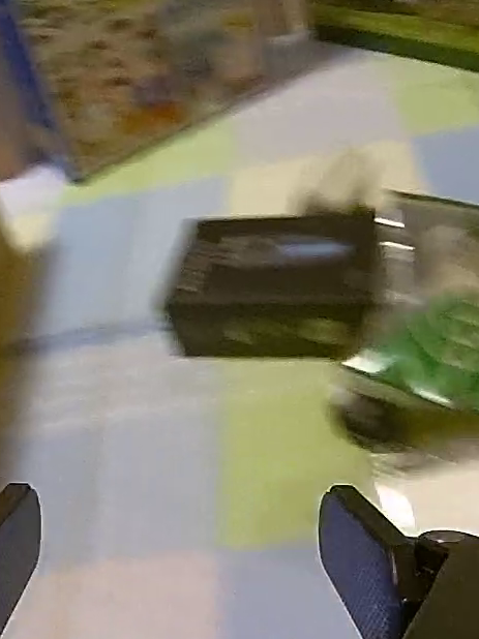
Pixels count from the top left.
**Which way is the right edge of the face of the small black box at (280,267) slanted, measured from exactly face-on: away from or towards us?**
towards

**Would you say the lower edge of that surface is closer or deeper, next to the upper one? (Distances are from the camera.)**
closer

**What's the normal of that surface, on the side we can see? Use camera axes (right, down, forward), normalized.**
(-0.22, -0.71, -0.66)

